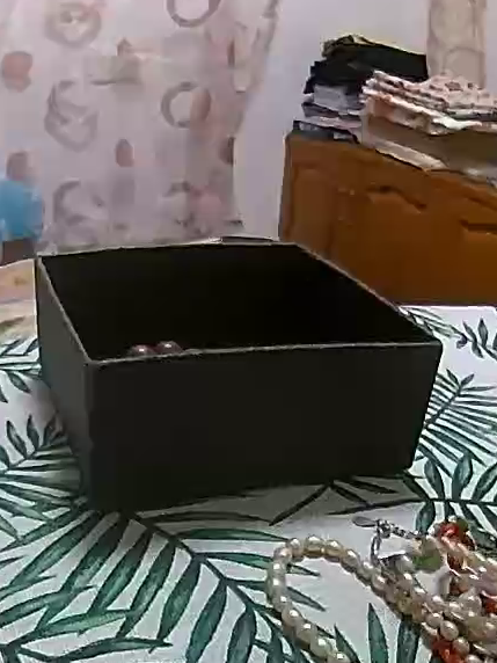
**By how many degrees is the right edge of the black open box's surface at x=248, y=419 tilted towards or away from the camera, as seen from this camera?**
Away from the camera by 25 deg

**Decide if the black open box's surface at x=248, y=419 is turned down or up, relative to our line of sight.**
Down

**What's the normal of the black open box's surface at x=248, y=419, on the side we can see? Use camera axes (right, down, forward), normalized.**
x=0.37, y=0.39, z=-0.85

